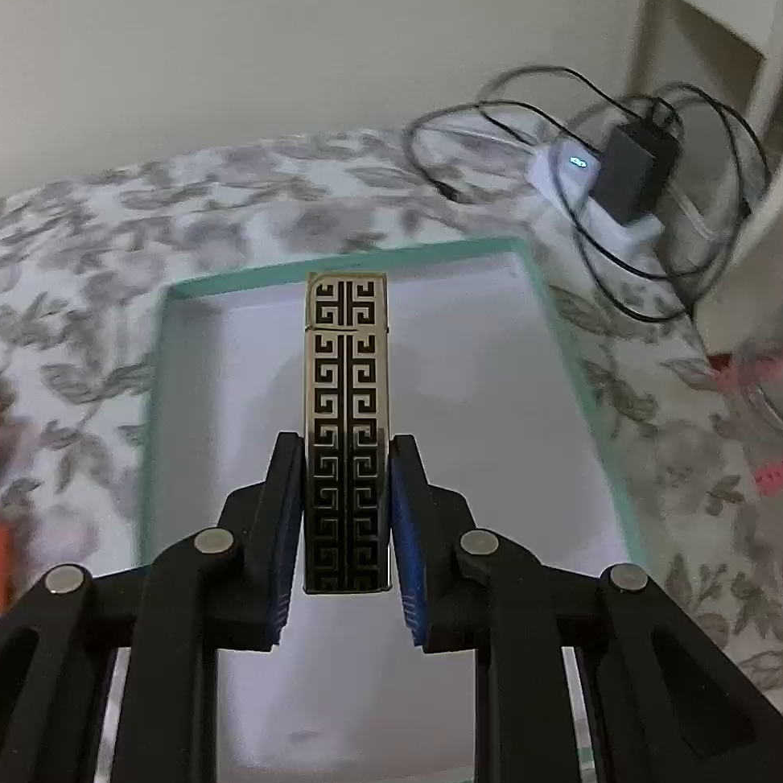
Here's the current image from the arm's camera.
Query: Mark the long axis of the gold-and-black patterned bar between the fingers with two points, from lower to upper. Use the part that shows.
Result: column 343, row 593 and column 351, row 273
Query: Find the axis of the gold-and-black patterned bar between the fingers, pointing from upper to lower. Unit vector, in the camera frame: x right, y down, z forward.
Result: [-0.01, 0.99, -0.13]
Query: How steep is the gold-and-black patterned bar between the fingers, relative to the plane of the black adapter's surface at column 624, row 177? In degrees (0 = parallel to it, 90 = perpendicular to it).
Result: 27°
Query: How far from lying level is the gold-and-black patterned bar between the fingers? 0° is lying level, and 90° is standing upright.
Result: 21°
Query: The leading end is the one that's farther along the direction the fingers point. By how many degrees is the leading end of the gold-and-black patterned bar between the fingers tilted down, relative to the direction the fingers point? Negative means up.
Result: -59
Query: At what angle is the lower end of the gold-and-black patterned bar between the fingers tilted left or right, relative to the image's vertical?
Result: Left by 1°
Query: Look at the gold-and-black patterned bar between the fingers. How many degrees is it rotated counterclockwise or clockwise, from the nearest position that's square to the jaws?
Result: Clockwise by 2°
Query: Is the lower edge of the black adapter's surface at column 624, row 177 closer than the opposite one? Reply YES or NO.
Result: NO
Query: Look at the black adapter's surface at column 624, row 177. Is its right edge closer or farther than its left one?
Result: Closer
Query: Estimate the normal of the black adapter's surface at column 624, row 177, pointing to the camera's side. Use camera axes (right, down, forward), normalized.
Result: [-0.88, 0.43, -0.22]
